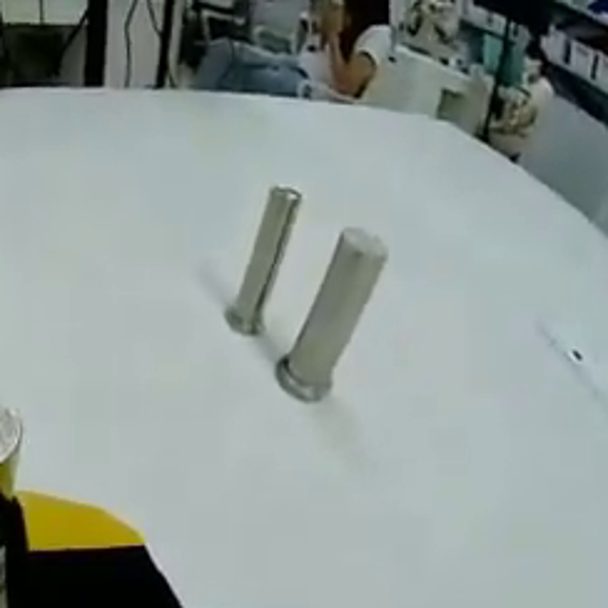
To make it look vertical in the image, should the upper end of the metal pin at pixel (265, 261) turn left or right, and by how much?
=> Turn it left by 19 degrees.
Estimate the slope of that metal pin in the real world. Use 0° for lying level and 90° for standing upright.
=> 89 degrees.
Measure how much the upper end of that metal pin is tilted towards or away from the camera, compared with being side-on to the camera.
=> Towards by 27 degrees.
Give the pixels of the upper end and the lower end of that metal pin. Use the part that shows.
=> (288, 188) and (238, 332)
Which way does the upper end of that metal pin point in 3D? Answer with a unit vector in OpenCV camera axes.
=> [0.37, -0.79, -0.48]
